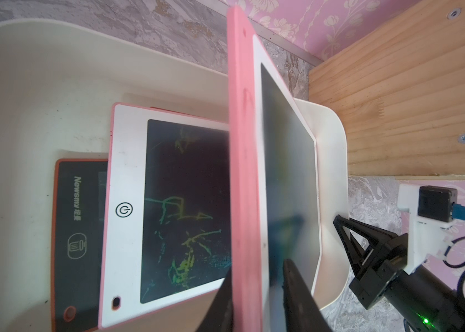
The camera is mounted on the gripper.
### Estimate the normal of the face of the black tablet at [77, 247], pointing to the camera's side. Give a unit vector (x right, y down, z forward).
[0.34, -0.06, -0.94]

